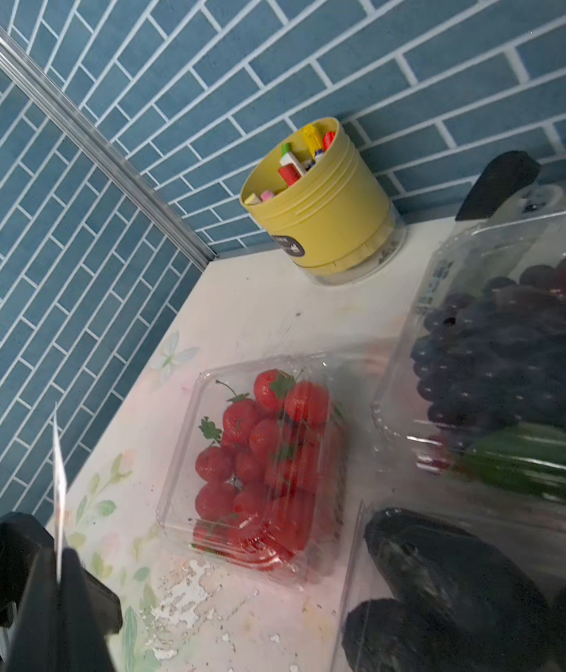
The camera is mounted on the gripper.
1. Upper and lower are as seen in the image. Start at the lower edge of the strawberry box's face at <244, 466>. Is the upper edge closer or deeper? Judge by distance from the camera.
deeper
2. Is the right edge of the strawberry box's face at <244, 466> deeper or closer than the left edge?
closer
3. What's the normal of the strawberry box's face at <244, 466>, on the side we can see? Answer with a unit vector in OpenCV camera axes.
(-0.54, -0.54, -0.64)
